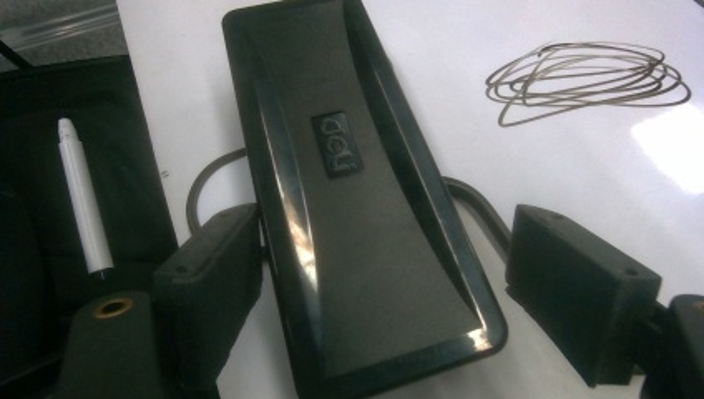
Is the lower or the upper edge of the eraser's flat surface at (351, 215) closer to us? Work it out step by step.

Normal (right, down, forward): (0.01, -0.41, -0.91)
Result: The lower edge.

